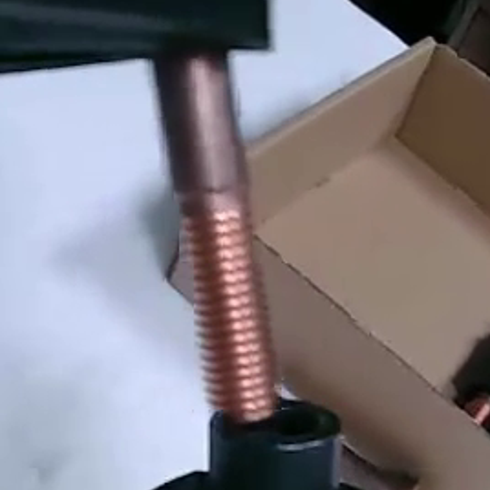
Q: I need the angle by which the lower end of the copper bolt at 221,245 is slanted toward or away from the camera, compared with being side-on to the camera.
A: 7 degrees away
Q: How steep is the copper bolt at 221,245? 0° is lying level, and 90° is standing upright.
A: 43 degrees
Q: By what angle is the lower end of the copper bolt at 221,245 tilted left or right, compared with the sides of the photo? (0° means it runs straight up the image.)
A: 9 degrees right
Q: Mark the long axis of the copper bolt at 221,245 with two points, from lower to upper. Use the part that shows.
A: 250,421 and 189,53
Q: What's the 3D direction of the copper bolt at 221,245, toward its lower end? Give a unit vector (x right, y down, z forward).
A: (0.15, 0.98, 0.11)
